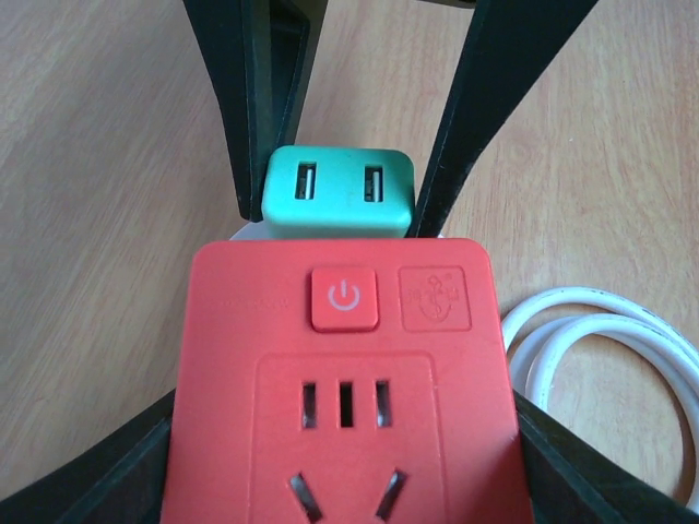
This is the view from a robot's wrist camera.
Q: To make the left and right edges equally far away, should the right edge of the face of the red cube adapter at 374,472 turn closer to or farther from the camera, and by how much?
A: turn it closer to the camera by 5°
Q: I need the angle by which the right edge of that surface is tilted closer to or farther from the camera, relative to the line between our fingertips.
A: farther from the camera by 2°
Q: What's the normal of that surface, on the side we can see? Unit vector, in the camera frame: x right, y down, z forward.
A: [0.04, -0.39, -0.92]
